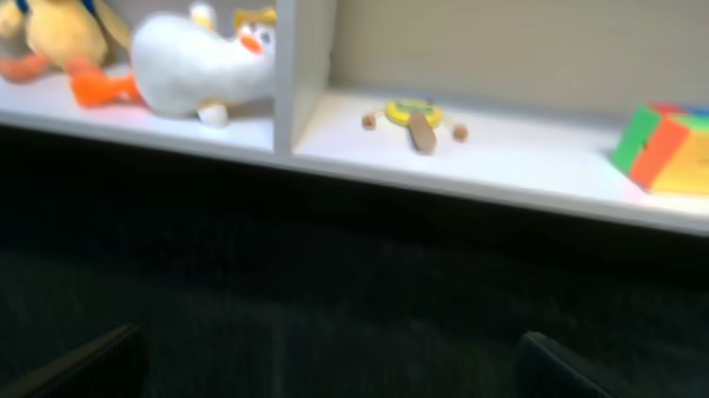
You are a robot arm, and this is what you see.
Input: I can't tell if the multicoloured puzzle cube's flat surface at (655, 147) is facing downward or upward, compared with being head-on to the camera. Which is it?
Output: Upward
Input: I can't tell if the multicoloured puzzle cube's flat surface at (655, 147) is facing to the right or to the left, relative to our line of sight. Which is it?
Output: To the left
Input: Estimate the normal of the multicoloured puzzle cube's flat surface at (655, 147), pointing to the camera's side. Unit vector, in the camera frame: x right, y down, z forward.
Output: [-0.99, -0.07, -0.13]
